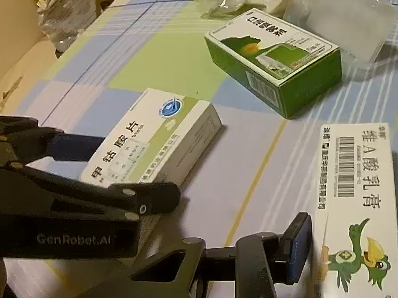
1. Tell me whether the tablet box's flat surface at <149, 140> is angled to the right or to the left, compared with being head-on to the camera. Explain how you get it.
Normal (right, down, forward): [-0.36, -0.61, -0.71]
Result: left
